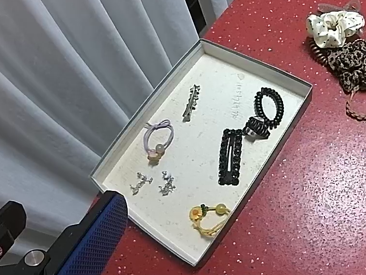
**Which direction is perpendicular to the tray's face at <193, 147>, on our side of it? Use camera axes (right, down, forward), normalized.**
x=-0.32, y=-0.42, z=-0.85

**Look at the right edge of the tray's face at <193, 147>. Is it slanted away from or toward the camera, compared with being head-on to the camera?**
Toward

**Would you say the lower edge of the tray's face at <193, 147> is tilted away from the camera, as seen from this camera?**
No

